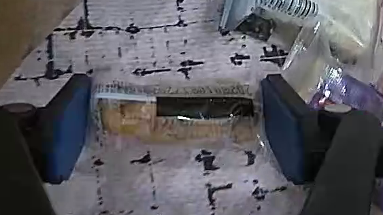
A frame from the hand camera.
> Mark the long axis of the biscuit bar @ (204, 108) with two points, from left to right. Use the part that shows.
(155, 106) and (254, 109)
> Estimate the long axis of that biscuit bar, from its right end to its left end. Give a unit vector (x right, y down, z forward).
[-0.99, -0.03, -0.11]
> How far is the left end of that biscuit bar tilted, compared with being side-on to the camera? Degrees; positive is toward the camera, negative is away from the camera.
8
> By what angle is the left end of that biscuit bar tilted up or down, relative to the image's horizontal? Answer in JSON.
{"direction": "up", "degrees": 2}
